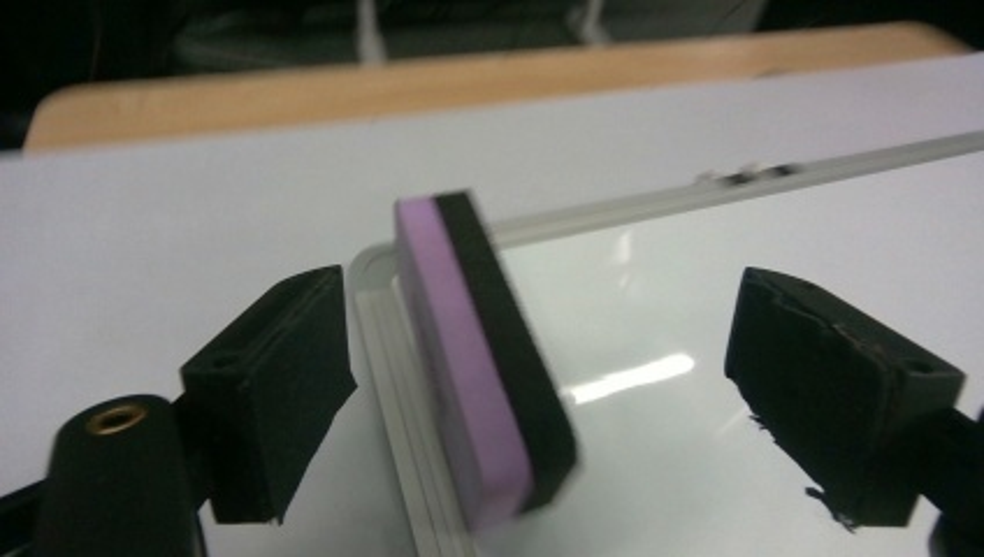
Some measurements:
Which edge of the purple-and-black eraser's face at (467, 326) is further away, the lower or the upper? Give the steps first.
Normal (right, down, forward): (0.07, -0.61, -0.79)
Result: Upper
